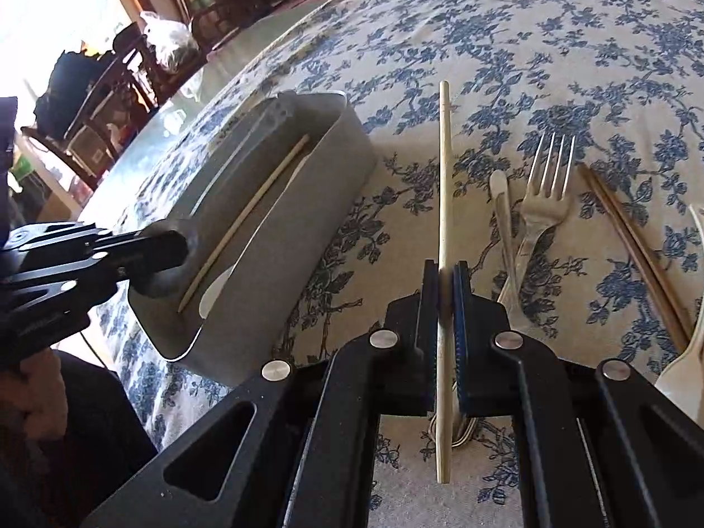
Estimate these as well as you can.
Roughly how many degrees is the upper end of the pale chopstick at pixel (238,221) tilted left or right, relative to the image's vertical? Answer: right by 37 degrees
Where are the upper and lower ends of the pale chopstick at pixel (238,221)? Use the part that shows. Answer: (308,136) and (178,312)
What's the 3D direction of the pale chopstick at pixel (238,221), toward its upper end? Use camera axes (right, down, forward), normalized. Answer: (0.56, -0.82, 0.14)
